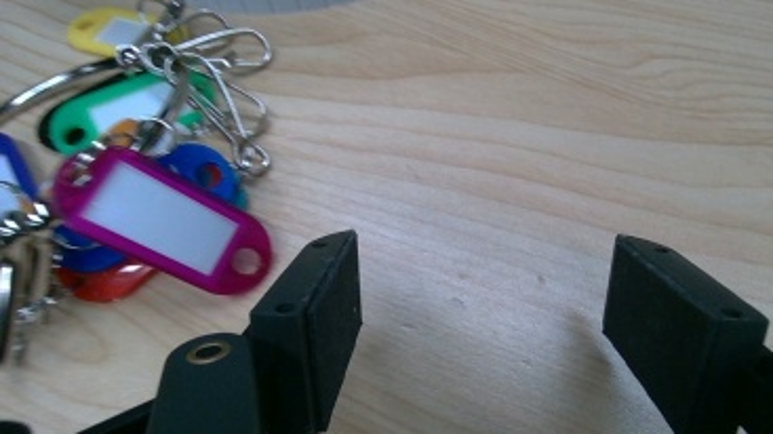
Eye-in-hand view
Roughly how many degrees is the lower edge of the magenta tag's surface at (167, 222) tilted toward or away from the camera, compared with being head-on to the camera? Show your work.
Normal (right, down, forward): (0.52, -0.05, -0.86)
Result: toward the camera by 2 degrees
